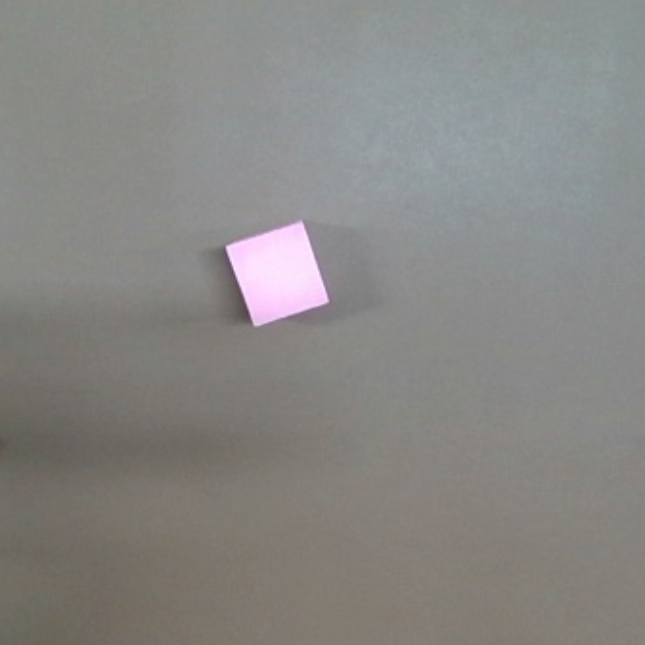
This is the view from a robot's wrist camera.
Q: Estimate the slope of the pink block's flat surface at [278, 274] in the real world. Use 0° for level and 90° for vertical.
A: 2°
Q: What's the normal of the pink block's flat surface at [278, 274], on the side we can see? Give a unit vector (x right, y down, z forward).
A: x=0.00, y=0.12, z=-0.99
